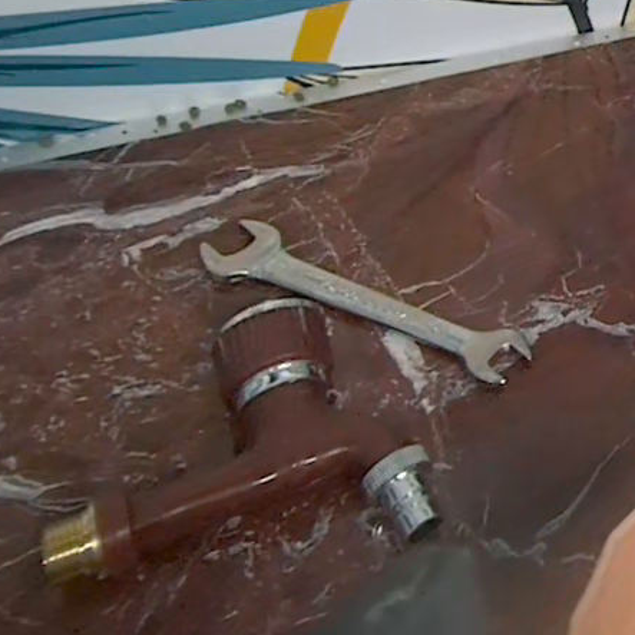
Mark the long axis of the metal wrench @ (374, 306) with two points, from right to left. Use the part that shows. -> (524, 369) and (207, 235)
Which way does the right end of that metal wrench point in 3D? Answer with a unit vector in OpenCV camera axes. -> x=0.81, y=0.42, z=-0.41
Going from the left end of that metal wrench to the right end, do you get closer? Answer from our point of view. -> Yes
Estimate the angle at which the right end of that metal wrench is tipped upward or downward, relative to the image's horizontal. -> 23° downward
